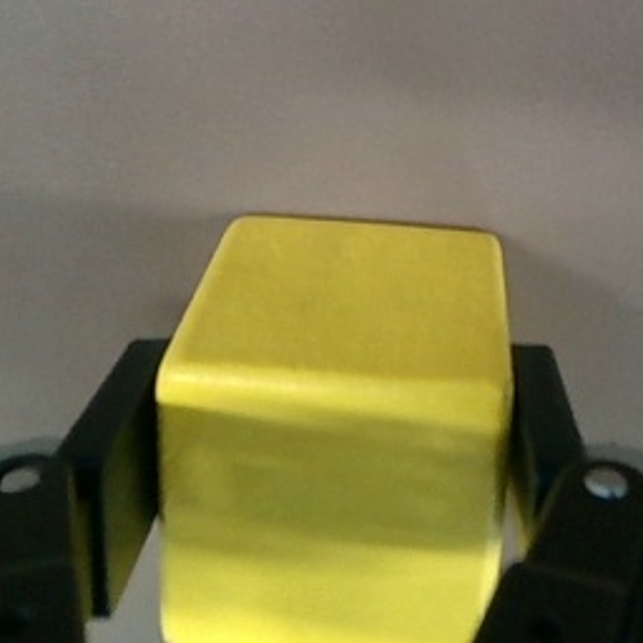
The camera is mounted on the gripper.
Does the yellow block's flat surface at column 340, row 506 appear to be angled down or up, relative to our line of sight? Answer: Down.
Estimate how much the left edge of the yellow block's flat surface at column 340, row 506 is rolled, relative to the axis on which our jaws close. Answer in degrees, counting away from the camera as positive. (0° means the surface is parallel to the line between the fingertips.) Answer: 2
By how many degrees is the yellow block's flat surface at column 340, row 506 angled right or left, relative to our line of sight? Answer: Left by 6°.
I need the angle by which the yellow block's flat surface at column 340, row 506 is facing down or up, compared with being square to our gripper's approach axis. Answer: Down by 5°.
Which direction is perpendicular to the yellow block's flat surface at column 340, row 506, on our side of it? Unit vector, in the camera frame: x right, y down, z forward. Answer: x=-0.11, y=0.46, z=-0.88
